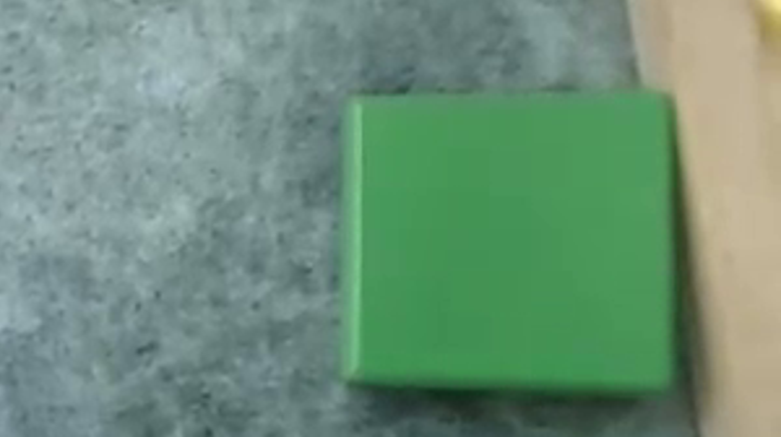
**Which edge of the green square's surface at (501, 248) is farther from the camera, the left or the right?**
the right edge

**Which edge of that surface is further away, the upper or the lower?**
the upper edge

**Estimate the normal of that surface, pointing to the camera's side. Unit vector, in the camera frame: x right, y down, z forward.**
[0.15, -0.21, -0.97]

